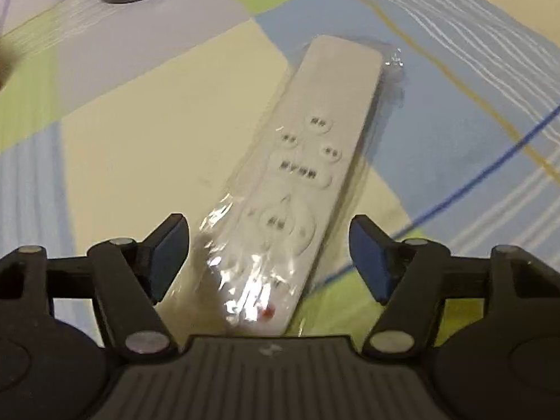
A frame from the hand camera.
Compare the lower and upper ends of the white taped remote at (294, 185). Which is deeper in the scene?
the upper end

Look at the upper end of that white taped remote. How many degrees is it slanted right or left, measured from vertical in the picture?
22 degrees right

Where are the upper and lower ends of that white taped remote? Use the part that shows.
(350, 40) and (234, 329)

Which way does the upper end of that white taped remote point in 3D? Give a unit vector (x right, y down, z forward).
[0.36, -0.89, 0.29]

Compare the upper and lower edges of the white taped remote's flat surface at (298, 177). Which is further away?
the upper edge

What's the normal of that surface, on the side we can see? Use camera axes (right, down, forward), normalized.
[-0.02, -0.32, -0.95]

